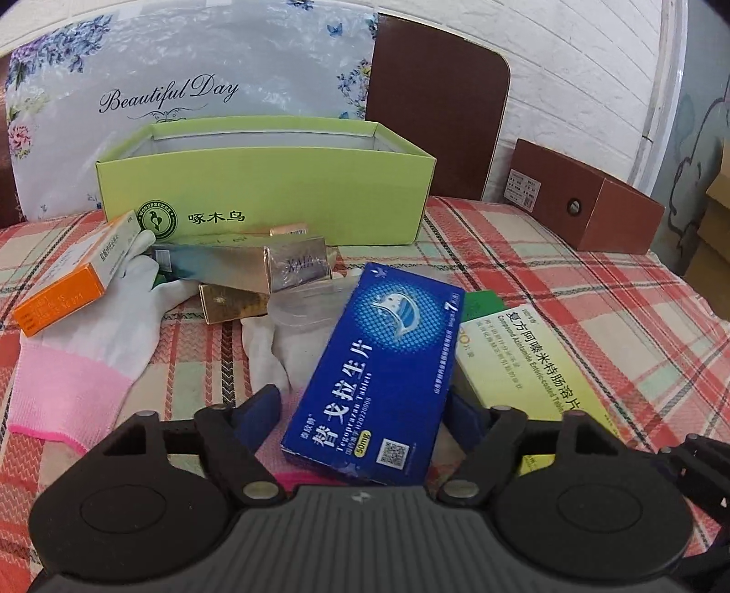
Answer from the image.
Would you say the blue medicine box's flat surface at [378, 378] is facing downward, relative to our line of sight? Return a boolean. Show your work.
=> Normal (right, down, forward): x=0.11, y=-0.64, z=-0.76
Result: false
